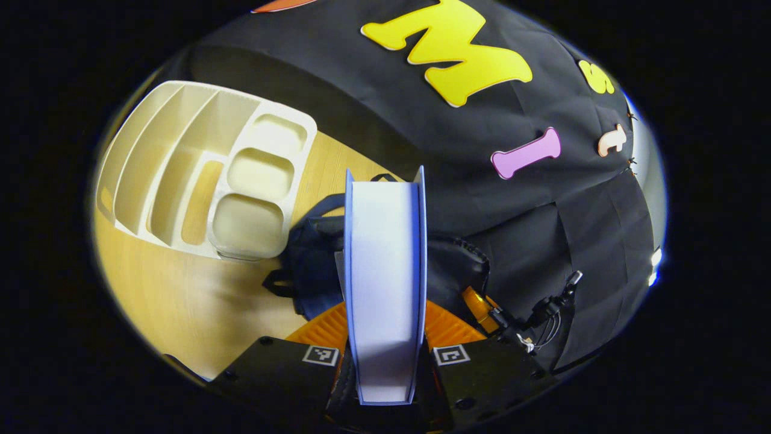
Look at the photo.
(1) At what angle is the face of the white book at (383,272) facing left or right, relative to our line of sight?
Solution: 3° right
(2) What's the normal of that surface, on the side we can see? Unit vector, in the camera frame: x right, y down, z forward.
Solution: x=0.06, y=-0.13, z=-0.99
